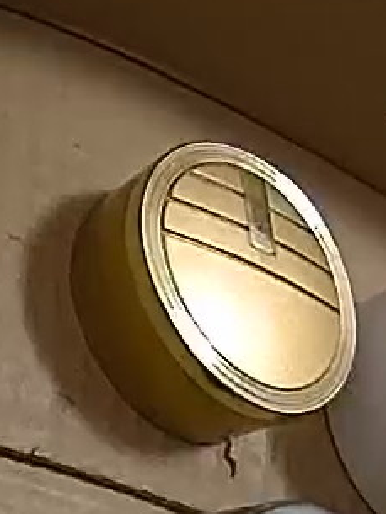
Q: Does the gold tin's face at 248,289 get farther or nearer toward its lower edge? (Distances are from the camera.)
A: nearer
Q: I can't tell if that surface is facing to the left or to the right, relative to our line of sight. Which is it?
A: right
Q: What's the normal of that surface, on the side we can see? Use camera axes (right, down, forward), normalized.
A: (0.58, -0.38, -0.72)
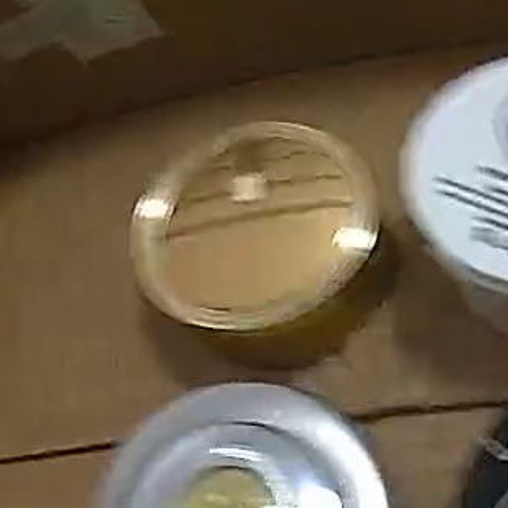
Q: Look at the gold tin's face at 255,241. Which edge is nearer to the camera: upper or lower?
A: lower
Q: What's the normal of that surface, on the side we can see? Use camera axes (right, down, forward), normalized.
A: (-0.37, -0.42, -0.83)
